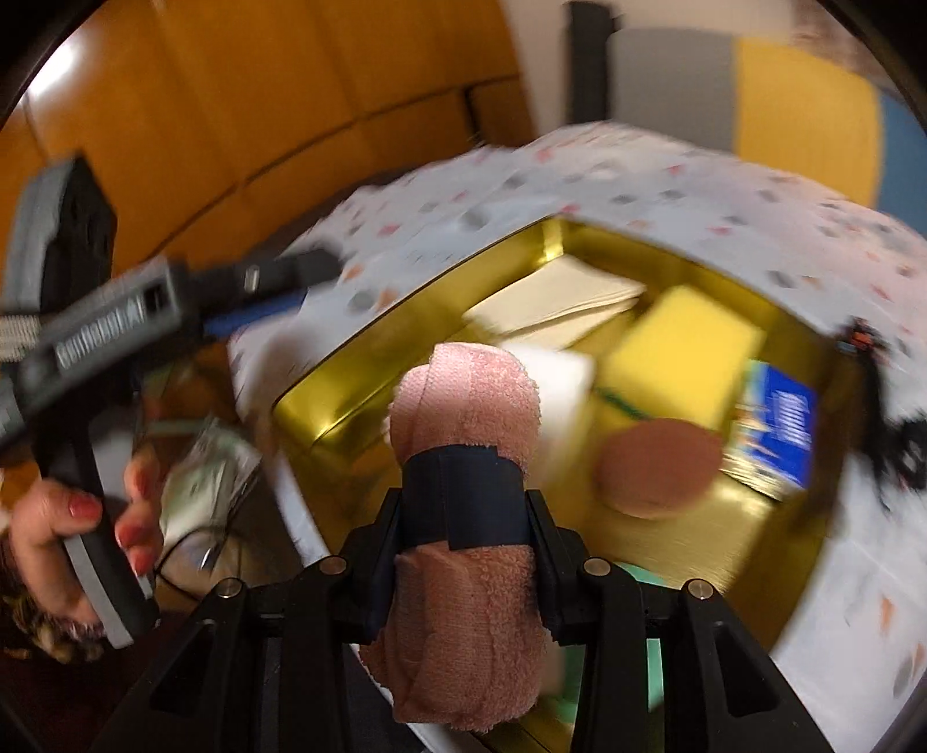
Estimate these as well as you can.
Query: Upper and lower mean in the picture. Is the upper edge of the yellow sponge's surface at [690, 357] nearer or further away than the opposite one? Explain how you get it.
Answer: Normal (right, down, forward): (-0.22, -0.62, -0.76)
Result: Further away.
